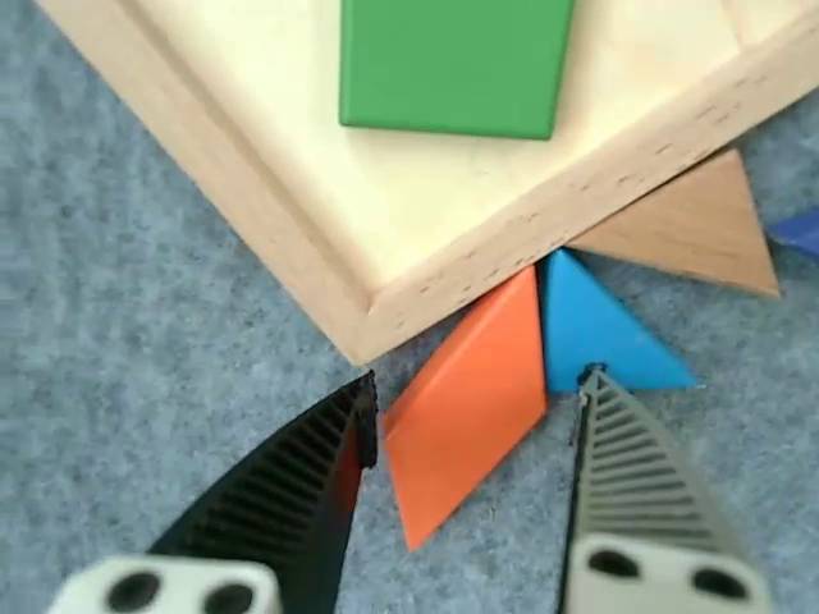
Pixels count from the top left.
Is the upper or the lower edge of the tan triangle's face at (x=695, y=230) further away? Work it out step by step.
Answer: Normal (right, down, forward): (0.04, 0.44, -0.90)
Result: The lower edge
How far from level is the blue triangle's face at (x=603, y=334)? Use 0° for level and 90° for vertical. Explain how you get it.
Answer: Normal (right, down, forward): (0.04, 0.42, -0.90)
Up: (0.07, 0.43, -0.90)
Result: 2 degrees
